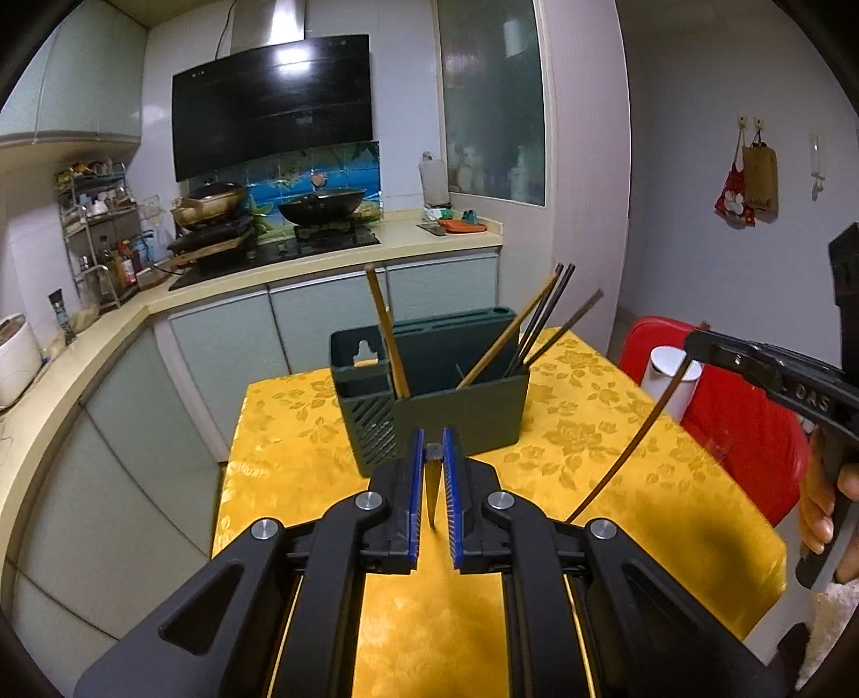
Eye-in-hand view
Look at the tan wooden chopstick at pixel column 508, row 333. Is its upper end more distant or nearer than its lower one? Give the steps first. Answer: Ends: upper column 556, row 275; lower column 458, row 390
Axis, lower to upper (right, down, forward): x=0.57, y=-0.73, z=-0.38
Result: Nearer
